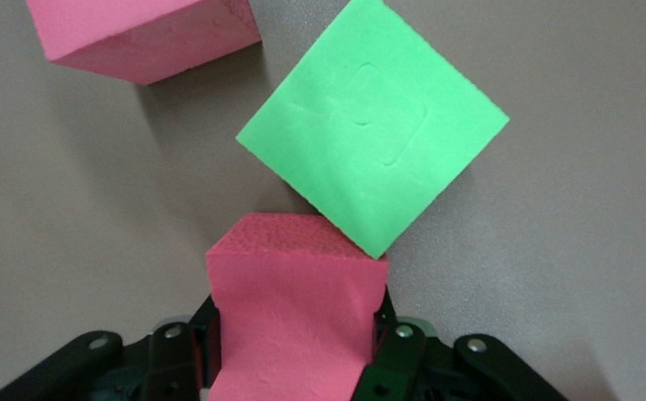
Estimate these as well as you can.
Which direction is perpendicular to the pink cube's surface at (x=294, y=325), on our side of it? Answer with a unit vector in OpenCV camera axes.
x=-0.06, y=0.19, z=-0.98
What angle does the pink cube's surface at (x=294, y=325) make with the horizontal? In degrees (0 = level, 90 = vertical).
1 degree
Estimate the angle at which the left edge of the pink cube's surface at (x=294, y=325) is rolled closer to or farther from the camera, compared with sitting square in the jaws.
farther from the camera by 3 degrees
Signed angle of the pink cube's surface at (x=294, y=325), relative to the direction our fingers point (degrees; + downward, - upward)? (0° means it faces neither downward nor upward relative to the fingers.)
0
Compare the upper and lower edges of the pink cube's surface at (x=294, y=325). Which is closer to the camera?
the upper edge
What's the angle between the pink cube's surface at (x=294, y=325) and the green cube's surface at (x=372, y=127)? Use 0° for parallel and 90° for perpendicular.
1 degree
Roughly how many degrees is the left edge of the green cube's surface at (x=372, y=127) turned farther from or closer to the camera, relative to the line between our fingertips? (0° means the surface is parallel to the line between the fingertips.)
farther from the camera by 3 degrees
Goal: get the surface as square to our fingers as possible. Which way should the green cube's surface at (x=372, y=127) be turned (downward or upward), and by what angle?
turn it upward by 1 degree
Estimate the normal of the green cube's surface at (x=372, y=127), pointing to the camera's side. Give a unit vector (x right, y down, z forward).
x=-0.06, y=0.21, z=-0.98
